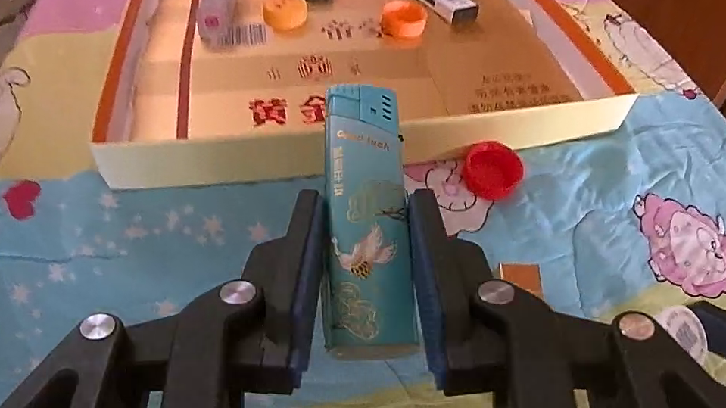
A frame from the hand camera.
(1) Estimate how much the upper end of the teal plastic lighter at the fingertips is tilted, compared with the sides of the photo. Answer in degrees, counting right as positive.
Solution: -2
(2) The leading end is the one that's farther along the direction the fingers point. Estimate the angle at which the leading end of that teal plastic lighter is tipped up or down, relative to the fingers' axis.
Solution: 38° up
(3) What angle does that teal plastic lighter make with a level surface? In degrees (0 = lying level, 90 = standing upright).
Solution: 11°
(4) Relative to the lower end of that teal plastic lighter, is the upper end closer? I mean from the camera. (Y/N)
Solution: N
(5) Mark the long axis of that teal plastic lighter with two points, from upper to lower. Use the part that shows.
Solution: (x=362, y=84) and (x=371, y=359)
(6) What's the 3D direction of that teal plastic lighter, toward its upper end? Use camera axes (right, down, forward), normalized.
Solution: x=-0.02, y=-0.93, z=0.37
